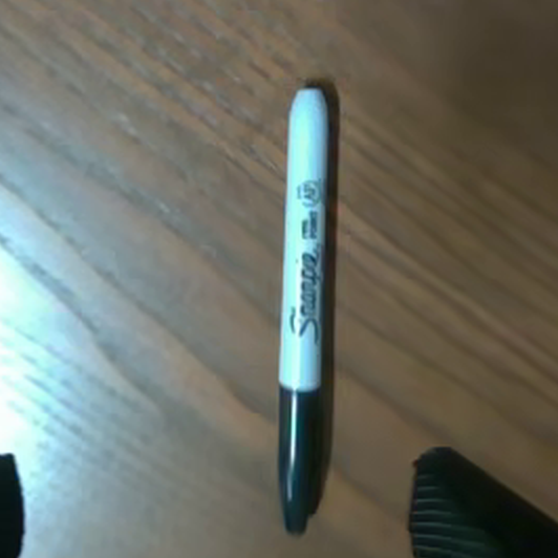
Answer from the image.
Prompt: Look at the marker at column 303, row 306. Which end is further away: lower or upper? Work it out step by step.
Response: Ends: lower column 298, row 534; upper column 307, row 89
Axis, upper to lower (right, down, forward): [-0.01, 0.98, 0.19]
Result: The lower end

